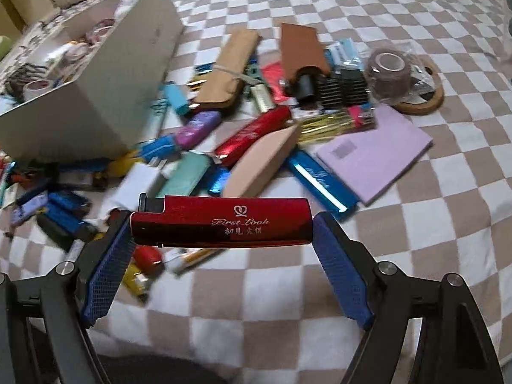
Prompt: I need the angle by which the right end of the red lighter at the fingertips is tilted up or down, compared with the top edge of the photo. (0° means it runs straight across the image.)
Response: 1° down.

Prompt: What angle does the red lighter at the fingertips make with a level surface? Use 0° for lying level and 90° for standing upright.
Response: 19°.

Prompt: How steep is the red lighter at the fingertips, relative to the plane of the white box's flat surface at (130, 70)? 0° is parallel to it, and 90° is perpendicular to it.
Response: 70°.

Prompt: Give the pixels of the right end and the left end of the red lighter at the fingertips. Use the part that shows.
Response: (312, 222) and (128, 220)

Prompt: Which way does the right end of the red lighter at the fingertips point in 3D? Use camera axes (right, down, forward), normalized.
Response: [0.99, 0.00, 0.16]

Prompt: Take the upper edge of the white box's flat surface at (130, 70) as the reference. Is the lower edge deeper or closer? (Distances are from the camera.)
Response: Closer.

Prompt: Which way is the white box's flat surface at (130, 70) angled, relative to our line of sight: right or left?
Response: Right.

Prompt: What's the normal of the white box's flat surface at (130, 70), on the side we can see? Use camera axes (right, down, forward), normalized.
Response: [0.98, -0.08, -0.18]

